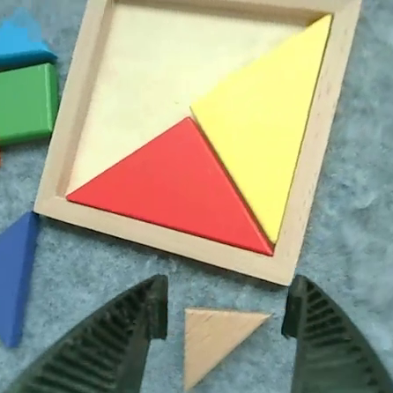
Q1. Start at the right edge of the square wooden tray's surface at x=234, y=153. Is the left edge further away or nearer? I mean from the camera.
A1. Further away.

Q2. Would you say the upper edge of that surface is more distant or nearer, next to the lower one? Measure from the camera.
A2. More distant.

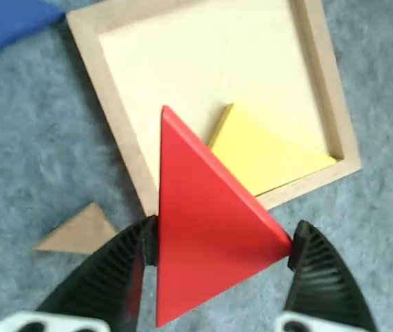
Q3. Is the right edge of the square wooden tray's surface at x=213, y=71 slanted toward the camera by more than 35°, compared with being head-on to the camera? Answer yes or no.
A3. No.

